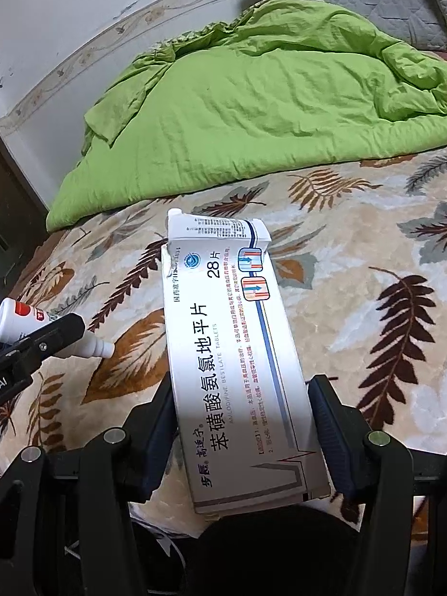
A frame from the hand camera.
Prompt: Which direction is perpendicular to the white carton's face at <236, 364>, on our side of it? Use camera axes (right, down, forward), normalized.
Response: (0.17, -0.49, -0.86)

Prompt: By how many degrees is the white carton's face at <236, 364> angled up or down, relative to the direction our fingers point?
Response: 44° up

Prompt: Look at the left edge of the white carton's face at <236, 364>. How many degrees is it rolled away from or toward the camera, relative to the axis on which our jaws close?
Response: 13° toward

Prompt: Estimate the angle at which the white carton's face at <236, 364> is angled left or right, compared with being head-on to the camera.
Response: 12° right

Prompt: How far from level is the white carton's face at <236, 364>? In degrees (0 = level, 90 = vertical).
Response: 35°

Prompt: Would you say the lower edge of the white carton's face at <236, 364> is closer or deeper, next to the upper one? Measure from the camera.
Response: closer

